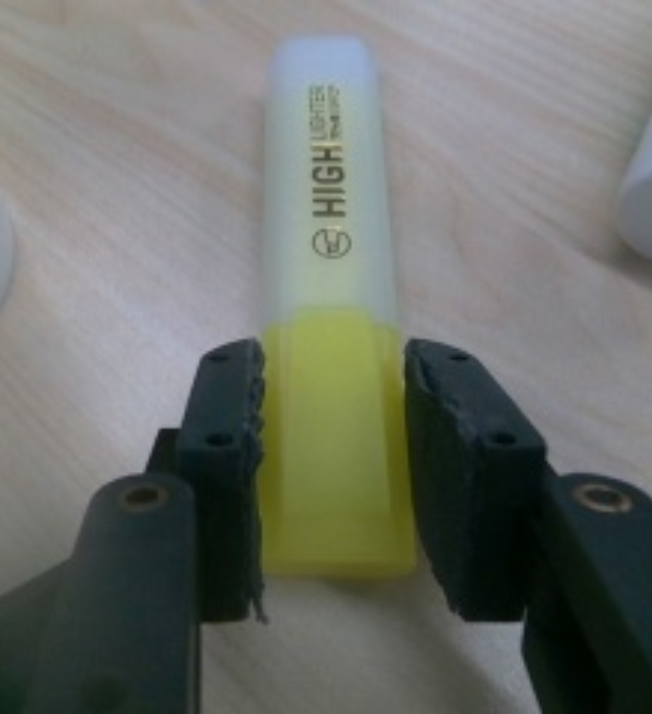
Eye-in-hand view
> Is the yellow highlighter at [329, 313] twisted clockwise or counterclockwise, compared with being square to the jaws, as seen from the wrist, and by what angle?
0°
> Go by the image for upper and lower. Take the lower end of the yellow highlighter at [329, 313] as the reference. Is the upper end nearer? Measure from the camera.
no
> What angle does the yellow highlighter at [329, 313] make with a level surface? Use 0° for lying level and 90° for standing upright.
3°
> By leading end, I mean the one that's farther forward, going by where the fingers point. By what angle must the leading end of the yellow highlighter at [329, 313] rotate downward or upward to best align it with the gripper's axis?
turn it downward by 47°
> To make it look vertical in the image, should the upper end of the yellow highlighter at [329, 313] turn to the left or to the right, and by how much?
turn it to the right by 2°
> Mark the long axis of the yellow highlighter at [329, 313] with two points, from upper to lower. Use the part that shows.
[317, 36] and [339, 575]
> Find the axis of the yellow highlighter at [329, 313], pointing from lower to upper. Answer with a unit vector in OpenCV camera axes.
x=-0.03, y=-0.90, z=0.44
